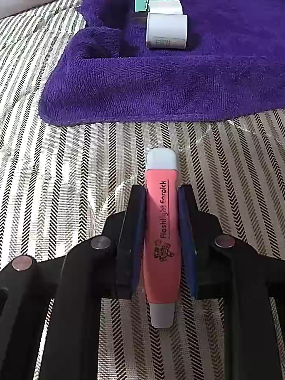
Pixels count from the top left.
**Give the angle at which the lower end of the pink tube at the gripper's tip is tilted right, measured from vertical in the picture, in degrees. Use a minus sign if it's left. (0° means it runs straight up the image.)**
0

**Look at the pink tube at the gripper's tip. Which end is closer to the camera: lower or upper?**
lower

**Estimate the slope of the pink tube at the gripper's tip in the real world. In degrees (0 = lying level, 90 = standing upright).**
7°

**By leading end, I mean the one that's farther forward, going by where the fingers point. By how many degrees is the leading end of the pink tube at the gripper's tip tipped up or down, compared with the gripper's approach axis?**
up by 43°

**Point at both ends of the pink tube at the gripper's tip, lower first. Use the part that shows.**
<161, 327> and <161, 148>

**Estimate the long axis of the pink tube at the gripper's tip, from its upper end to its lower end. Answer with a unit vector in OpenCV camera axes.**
x=-0.03, y=0.95, z=-0.31

